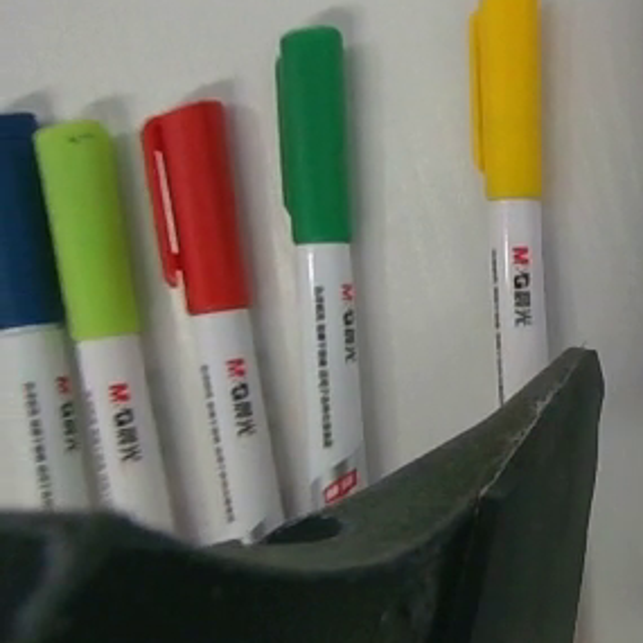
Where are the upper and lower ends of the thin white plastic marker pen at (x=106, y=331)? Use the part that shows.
(x=69, y=121) and (x=143, y=538)

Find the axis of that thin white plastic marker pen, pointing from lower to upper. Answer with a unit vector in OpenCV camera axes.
x=-0.17, y=-0.98, z=0.03

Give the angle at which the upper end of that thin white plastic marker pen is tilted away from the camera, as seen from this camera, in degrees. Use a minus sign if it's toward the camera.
3

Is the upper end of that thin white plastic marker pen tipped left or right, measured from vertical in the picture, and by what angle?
Left by 10 deg

